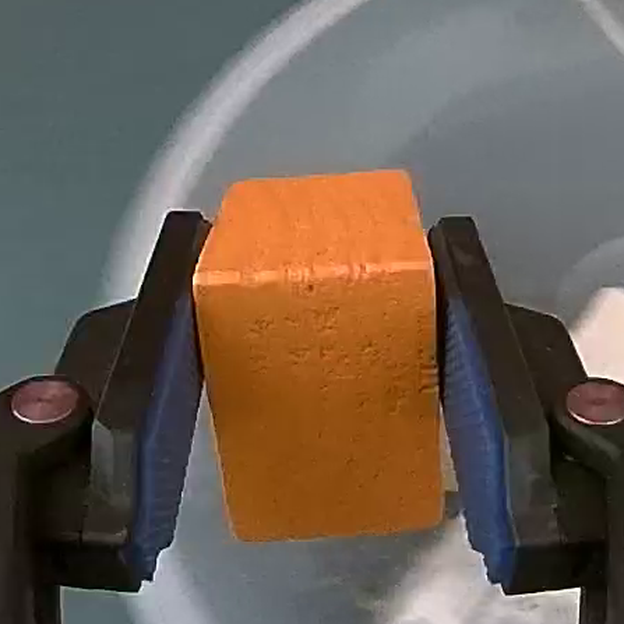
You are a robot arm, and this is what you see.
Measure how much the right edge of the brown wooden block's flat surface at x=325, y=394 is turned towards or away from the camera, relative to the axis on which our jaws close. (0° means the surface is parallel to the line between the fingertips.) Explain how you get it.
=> Normal (right, down, forward): x=0.00, y=0.40, z=-0.91
Line between the fingertips: x=1.00, y=0.00, z=0.00
Result: 0 deg
